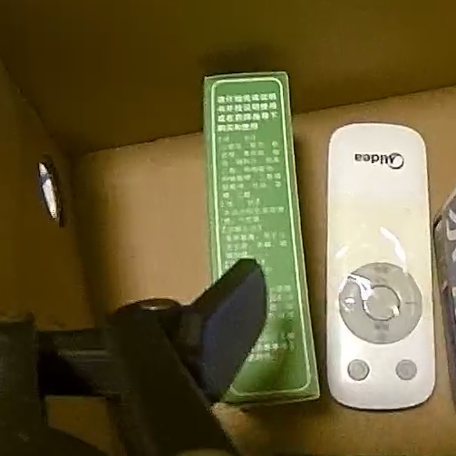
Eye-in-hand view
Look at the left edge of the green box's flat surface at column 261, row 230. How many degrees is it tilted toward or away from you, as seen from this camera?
away by 2°
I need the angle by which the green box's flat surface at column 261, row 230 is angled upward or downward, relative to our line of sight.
up by 16°
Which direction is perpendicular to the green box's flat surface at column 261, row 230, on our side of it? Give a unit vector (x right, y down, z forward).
[-0.09, -0.27, -0.96]
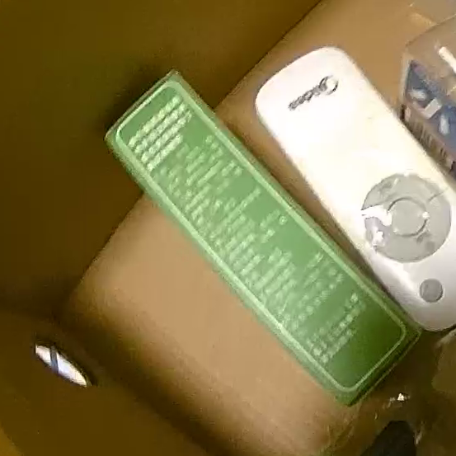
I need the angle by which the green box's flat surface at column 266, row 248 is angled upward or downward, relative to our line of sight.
up by 11°
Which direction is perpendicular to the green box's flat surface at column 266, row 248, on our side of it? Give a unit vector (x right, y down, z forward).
[-0.22, -0.23, -0.95]
